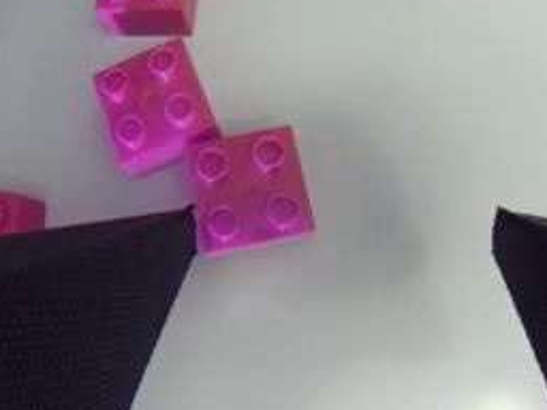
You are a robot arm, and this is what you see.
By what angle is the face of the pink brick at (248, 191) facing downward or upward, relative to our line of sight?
9° upward
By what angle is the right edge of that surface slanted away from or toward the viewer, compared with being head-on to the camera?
6° toward the viewer
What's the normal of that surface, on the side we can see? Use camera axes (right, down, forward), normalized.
[-0.05, -0.13, -0.99]
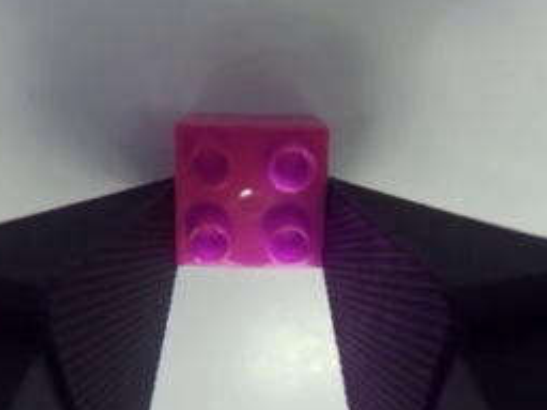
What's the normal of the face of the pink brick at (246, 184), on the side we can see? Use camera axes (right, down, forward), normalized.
[0.02, 0.30, -0.96]
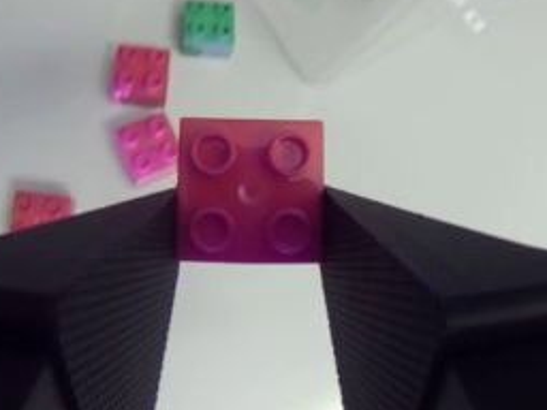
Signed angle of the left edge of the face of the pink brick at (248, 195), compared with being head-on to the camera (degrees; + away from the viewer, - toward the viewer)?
-1
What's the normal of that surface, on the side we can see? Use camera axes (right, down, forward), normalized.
[0.06, 0.12, -0.99]
